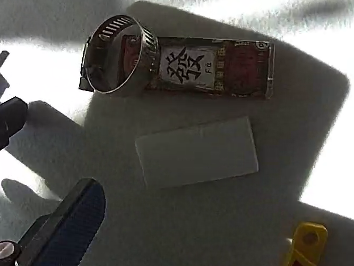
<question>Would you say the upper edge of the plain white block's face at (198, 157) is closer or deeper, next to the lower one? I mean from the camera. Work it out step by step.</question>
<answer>Normal (right, down, forward): [-0.25, 0.12, -0.96]
Result: closer</answer>
